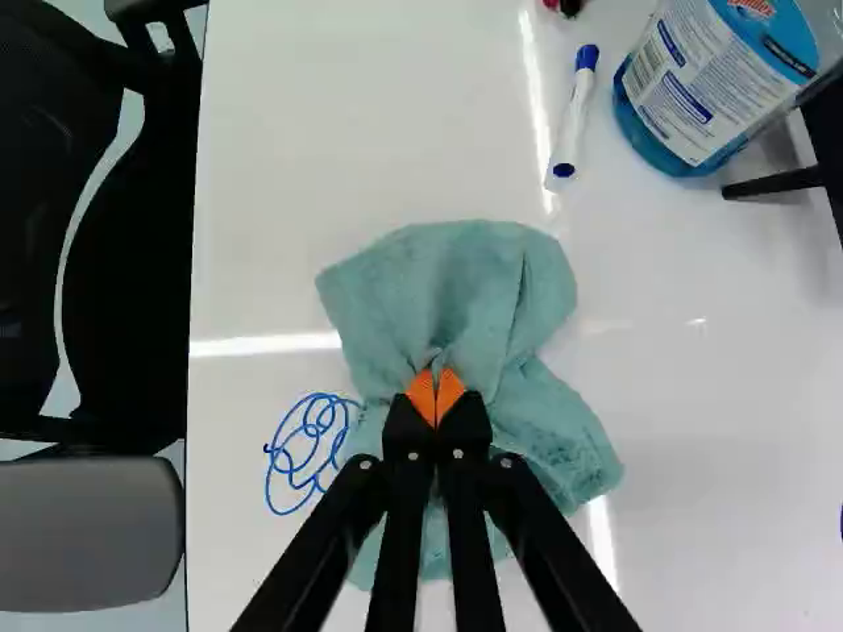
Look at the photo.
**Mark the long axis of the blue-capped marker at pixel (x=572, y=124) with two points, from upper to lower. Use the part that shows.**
(x=592, y=44) and (x=555, y=190)

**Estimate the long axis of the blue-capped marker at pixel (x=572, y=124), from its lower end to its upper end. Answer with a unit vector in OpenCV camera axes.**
(0.28, -0.95, 0.14)

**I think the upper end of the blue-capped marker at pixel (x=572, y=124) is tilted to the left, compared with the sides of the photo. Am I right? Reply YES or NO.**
NO

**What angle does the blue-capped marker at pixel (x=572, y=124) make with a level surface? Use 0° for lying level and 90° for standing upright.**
3°.

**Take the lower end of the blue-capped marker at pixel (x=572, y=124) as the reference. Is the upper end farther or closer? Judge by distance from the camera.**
Farther.

